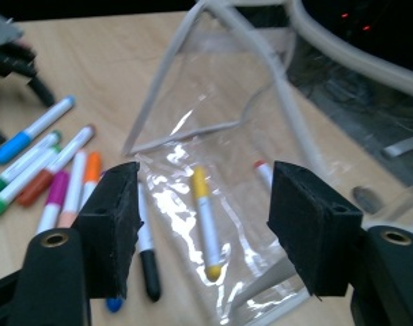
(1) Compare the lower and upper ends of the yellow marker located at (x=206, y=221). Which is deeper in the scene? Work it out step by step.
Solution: Ends: upper (x=196, y=166); lower (x=217, y=280)
Axis, lower to upper (right, down, forward): (-0.17, -0.81, 0.56)
Result: Upper.
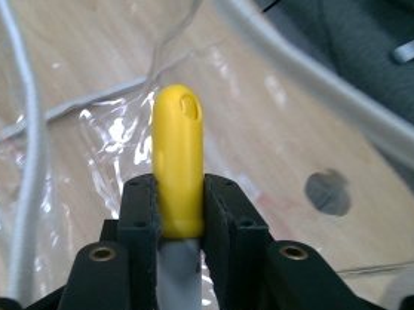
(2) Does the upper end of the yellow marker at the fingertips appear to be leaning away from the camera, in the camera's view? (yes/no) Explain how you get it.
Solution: Ends: upper (x=176, y=85); lower (x=182, y=237)
Axis, lower to upper (right, down, forward): (-0.06, -0.96, 0.26)
Result: Yes.
